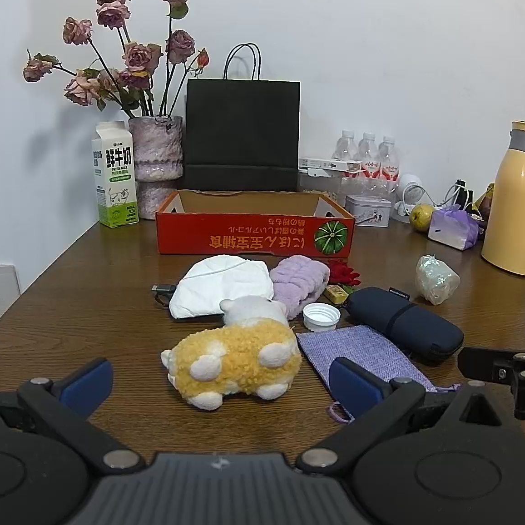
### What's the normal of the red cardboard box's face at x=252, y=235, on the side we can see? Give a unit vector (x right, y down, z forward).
[0.09, 0.41, -0.91]

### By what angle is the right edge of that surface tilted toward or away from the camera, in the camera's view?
Away from the camera by 4 degrees.

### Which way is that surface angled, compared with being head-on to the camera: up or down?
Down.

